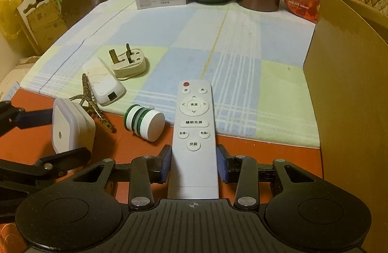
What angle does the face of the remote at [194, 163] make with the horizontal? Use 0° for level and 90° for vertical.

7°

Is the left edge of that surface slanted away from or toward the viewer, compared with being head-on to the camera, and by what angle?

0°

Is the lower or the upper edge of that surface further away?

the upper edge

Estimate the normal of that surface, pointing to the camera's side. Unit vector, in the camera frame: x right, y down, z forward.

[-0.01, -0.61, -0.80]

